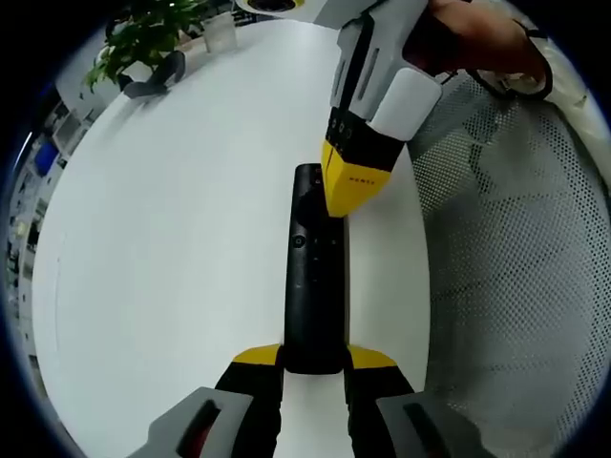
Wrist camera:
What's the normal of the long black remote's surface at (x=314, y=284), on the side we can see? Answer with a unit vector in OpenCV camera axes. x=-0.05, y=-0.35, z=-0.94
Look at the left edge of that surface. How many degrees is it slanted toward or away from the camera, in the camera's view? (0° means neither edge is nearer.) 0 degrees
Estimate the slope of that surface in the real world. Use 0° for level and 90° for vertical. 2 degrees
